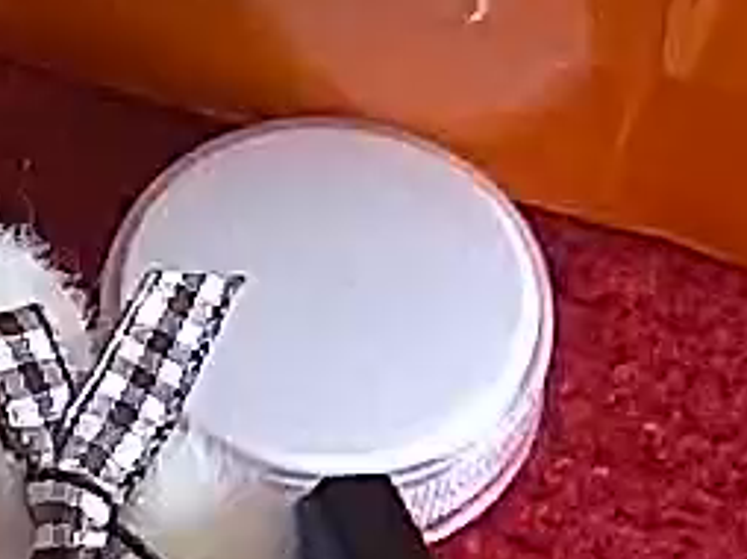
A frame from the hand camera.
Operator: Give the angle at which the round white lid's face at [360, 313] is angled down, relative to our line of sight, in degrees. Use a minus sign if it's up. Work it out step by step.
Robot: Normal (right, down, forward): (0.09, -0.57, -0.82)
Result: -34
